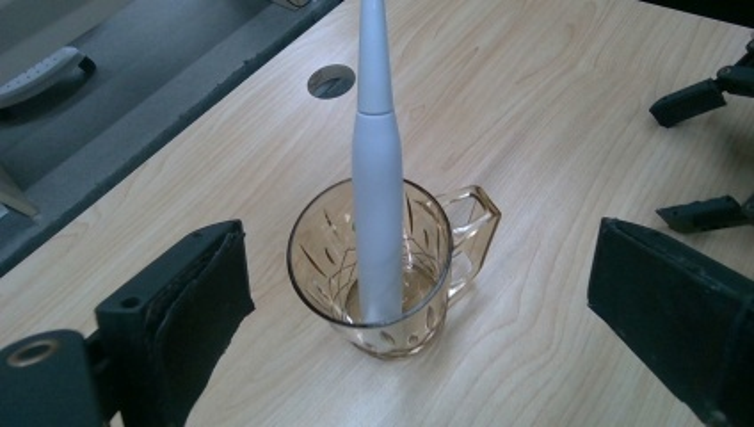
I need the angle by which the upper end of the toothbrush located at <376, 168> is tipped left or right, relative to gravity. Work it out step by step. Ends: upper <372, 0>; lower <381, 322>
Axis, lower to upper (right, down, forward): (-0.03, -0.87, -0.49)
Up: (-0.15, -0.50, -0.85)
Result: right by 14 deg
